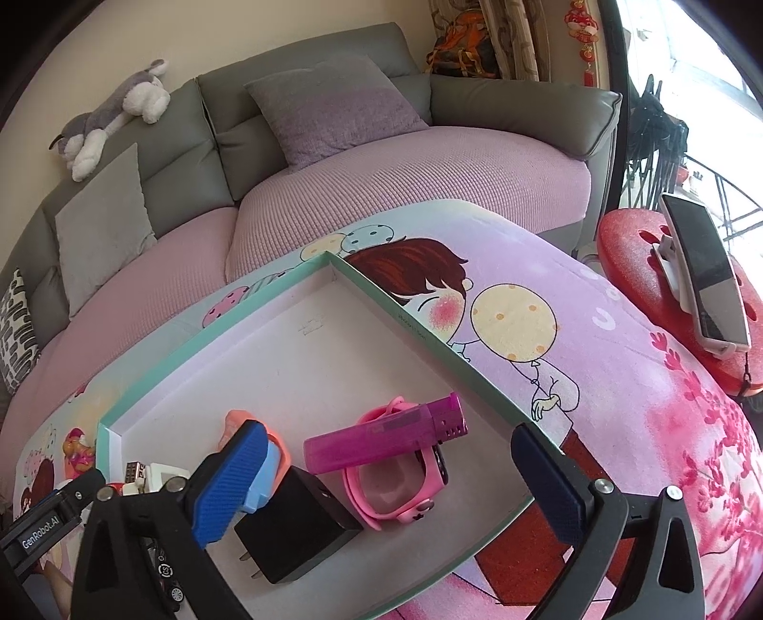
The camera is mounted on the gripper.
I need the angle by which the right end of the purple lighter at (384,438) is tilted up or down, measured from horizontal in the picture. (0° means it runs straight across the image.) up by 15°
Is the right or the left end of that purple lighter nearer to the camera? the right end
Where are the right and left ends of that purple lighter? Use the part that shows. (464,414) and (303,457)
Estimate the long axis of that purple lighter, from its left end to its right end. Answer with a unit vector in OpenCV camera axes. x=0.93, y=-0.35, z=-0.15
